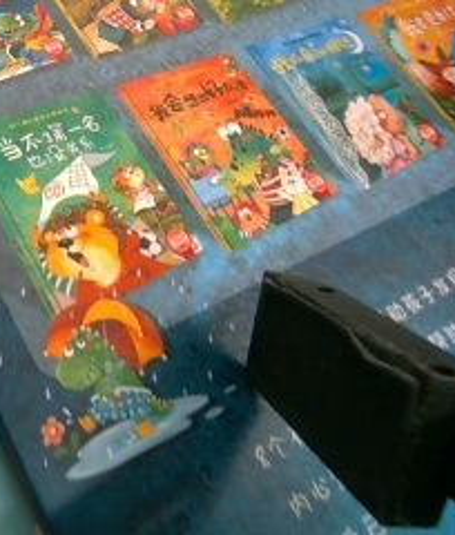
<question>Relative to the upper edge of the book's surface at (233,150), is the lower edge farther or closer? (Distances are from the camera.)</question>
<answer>closer</answer>
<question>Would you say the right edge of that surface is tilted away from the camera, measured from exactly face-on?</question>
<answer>yep</answer>
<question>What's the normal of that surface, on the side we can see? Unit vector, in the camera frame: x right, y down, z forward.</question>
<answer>[0.51, -0.37, -0.78]</answer>
